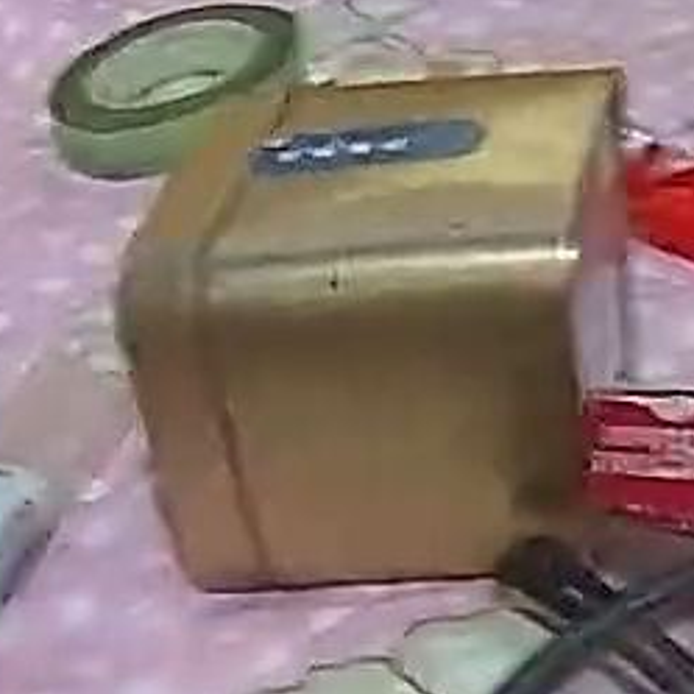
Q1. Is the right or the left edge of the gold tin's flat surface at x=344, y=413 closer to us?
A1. the right edge

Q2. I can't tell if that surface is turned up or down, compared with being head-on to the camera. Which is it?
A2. down

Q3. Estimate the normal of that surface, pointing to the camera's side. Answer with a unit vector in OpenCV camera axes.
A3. [-0.22, 0.54, -0.81]

